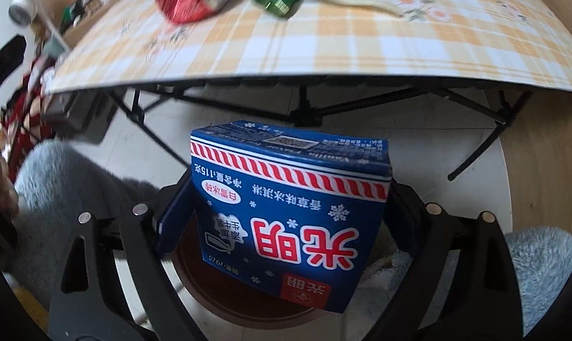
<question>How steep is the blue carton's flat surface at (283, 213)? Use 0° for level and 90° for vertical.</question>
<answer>38 degrees</answer>
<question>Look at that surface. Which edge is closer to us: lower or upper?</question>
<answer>The upper edge</answer>
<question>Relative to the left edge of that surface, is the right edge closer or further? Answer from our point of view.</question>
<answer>Closer</answer>
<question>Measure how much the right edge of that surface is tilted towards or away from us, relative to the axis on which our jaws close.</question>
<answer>Towards us by 21 degrees</answer>
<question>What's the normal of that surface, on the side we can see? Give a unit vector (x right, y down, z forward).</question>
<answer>[-0.36, 0.30, -0.88]</answer>
